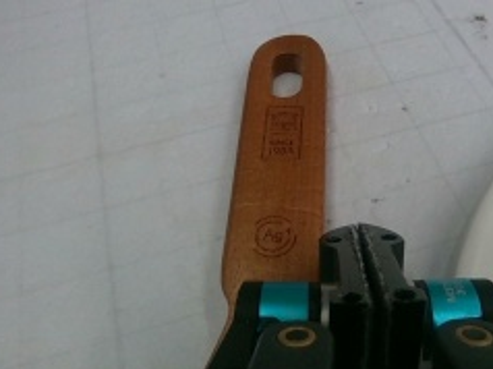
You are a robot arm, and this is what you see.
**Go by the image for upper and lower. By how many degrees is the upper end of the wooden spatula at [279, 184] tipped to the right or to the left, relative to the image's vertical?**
6 deg to the right.

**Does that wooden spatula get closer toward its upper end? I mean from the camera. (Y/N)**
N

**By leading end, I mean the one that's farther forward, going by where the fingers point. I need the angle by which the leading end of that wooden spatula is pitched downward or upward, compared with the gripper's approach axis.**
42 deg upward.

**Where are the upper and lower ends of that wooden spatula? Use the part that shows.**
[294, 35] and [265, 323]

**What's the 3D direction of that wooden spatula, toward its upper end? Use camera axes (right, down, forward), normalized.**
[0.12, -0.79, 0.60]

